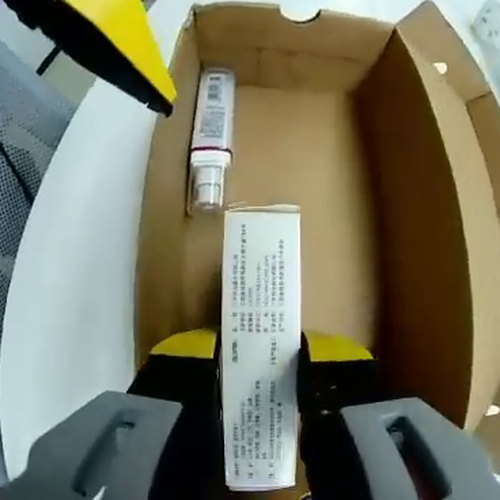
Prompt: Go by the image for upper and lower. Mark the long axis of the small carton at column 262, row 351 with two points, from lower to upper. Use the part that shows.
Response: column 259, row 491 and column 264, row 205

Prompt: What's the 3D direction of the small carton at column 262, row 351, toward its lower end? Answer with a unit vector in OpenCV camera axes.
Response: [-0.03, 0.98, -0.18]

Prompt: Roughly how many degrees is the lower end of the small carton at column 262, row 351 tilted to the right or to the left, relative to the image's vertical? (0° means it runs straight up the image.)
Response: To the left by 1 degree.

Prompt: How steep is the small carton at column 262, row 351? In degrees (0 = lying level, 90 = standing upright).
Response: 0 degrees.

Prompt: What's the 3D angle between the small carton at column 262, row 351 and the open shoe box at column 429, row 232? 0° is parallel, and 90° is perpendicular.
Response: 2 degrees.

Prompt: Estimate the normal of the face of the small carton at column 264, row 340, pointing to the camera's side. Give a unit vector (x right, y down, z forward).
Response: [0.00, -0.18, -0.98]

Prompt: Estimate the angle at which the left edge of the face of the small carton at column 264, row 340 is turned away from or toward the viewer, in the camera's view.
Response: Toward the viewer by 3 degrees.

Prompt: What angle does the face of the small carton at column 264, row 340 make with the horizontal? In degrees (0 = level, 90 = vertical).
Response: 2 degrees.

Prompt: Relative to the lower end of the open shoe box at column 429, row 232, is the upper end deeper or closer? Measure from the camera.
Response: Deeper.

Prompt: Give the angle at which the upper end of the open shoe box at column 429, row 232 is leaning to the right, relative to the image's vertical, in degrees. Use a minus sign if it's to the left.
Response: -8

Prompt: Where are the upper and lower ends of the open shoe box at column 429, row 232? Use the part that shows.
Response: column 372, row 38 and column 431, row 432

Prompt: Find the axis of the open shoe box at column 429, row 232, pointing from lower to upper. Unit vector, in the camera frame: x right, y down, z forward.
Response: [0.02, -0.98, 0.21]

